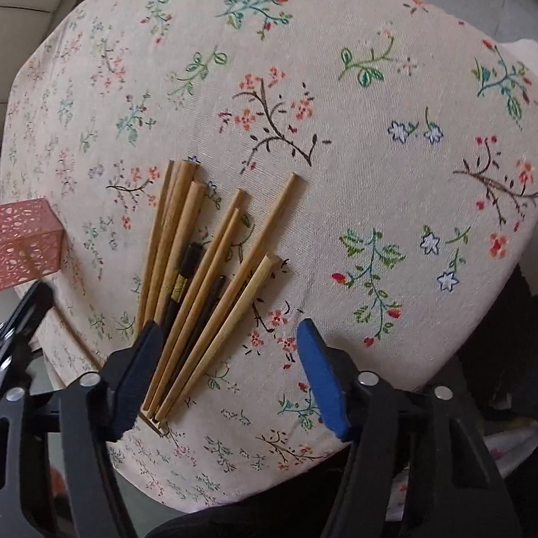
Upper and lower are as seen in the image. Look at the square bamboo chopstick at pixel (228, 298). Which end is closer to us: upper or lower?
upper
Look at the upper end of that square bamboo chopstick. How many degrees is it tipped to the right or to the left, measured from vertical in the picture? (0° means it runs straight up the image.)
right by 29°
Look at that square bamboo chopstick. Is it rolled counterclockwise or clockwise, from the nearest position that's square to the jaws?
CW
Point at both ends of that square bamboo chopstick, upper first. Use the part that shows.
(296, 174) and (157, 420)
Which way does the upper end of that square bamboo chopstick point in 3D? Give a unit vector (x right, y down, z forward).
x=0.47, y=-0.77, z=-0.43
